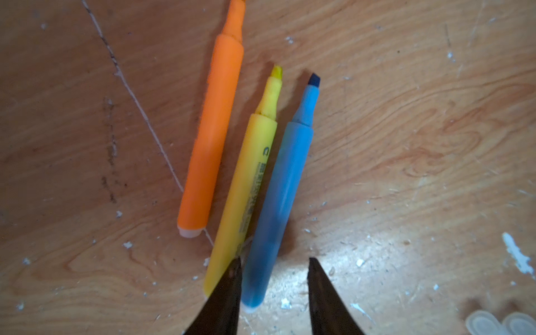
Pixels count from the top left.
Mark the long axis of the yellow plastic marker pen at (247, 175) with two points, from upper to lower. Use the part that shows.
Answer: (279, 66) and (213, 298)
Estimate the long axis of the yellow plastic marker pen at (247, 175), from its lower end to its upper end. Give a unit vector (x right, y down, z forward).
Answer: x=0.29, y=-0.95, z=-0.08
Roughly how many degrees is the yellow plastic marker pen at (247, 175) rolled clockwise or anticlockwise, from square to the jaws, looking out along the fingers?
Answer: clockwise by 19 degrees
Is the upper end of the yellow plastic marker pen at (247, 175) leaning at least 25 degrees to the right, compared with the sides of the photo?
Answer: no
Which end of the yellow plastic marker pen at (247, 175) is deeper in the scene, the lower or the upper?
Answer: the lower end
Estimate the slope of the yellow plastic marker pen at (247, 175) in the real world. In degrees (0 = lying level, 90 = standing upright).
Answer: 1 degree
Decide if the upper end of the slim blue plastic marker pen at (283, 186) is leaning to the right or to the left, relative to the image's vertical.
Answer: to the right
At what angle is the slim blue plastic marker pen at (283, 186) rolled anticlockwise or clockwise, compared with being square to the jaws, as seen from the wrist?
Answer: clockwise by 20 degrees
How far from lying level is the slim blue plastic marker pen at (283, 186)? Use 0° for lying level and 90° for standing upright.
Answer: 4 degrees
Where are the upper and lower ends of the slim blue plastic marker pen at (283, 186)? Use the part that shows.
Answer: (317, 74) and (245, 311)
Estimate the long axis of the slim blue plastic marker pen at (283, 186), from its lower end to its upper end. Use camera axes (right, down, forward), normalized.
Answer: x=0.31, y=-0.95, z=-0.04
